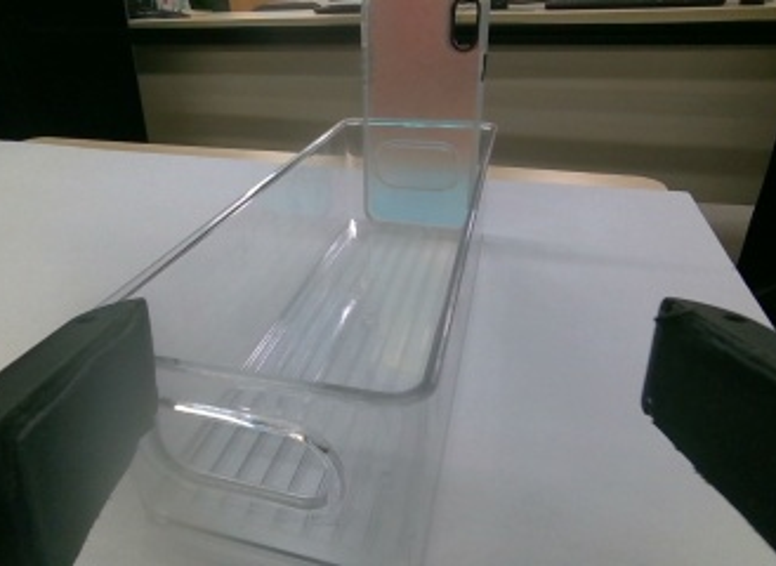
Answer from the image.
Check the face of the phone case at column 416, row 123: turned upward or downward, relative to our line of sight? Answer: Down.
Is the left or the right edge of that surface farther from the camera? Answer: Left.
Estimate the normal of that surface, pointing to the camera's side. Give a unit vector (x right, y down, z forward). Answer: (-0.25, 0.49, -0.83)
